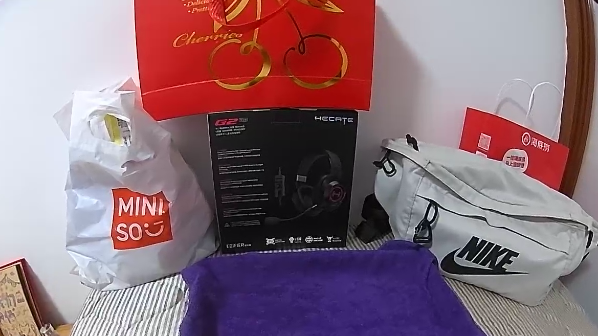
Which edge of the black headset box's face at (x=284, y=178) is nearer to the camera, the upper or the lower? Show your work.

Normal (right, down, forward): [0.14, 0.27, -0.95]
Result: upper

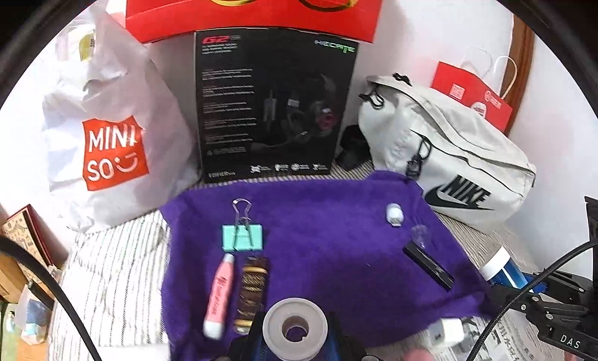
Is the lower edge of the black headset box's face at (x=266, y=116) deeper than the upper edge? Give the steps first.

Normal (right, down, forward): [0.27, 0.54, -0.79]
Result: yes

